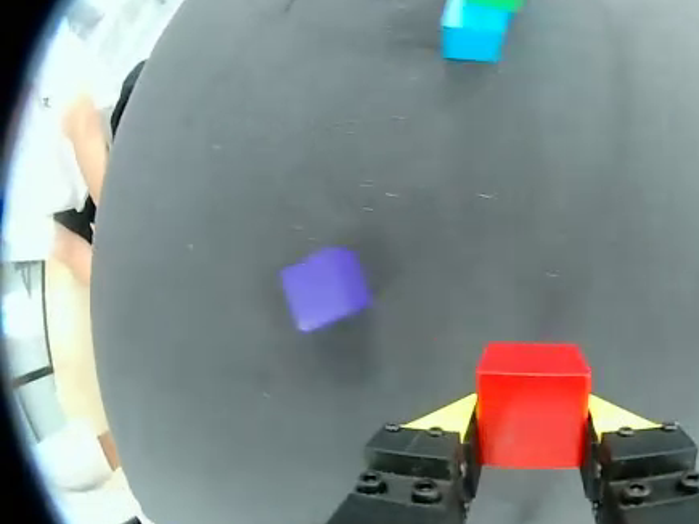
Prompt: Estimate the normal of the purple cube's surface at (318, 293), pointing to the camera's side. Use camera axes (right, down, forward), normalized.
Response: x=-0.30, y=-0.04, z=-0.95

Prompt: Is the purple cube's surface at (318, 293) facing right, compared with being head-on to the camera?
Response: no

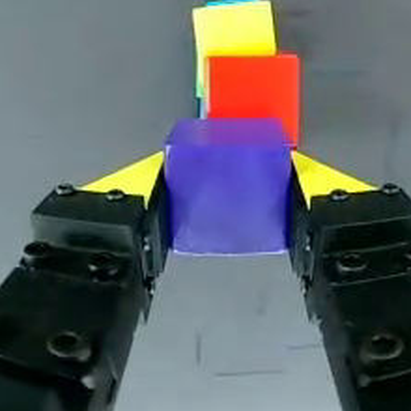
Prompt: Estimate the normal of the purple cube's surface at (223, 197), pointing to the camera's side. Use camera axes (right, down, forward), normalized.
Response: x=-0.07, y=0.38, z=-0.92

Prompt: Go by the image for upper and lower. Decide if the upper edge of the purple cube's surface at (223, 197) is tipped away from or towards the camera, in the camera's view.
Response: towards the camera

